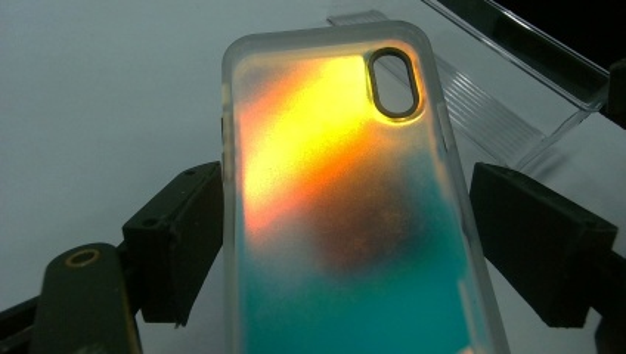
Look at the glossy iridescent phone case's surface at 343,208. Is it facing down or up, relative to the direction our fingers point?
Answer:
up
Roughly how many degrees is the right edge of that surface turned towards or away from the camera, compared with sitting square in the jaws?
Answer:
towards the camera by 4 degrees
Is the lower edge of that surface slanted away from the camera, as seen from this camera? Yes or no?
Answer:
no
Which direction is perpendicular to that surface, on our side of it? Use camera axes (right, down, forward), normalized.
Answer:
[-0.06, -0.28, -0.96]
